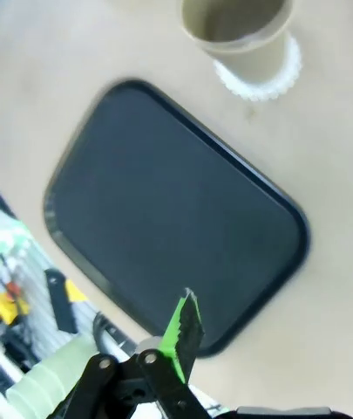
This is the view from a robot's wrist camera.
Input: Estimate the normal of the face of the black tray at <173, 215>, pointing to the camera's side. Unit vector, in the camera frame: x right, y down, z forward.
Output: [-0.37, 0.15, -0.92]
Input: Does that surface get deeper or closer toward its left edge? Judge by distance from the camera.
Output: deeper
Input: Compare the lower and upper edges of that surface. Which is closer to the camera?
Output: upper
